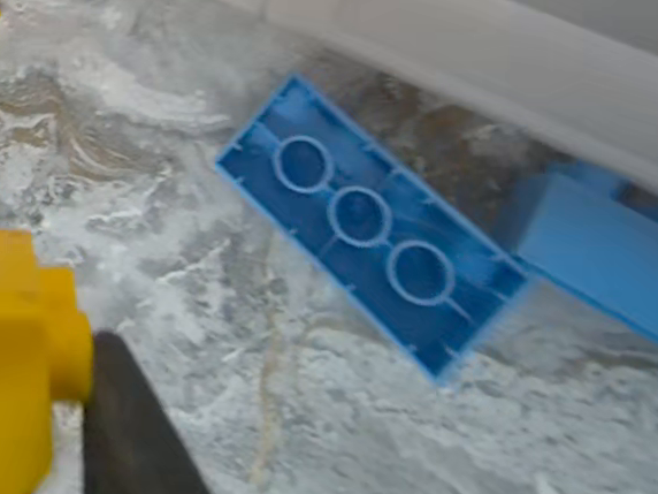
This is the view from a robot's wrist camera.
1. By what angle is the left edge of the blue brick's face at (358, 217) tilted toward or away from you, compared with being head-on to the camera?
Toward me by 7 deg.
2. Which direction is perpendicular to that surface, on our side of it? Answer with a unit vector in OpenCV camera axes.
x=0.09, y=0.02, z=-1.00
